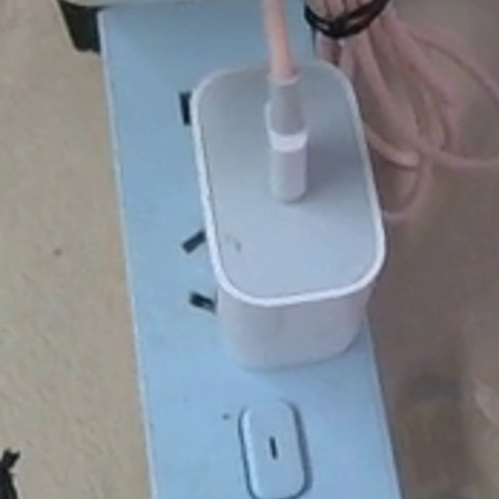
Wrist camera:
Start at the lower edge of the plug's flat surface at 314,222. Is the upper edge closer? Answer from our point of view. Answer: No
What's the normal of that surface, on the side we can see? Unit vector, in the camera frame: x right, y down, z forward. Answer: x=-0.02, y=-0.30, z=-0.95
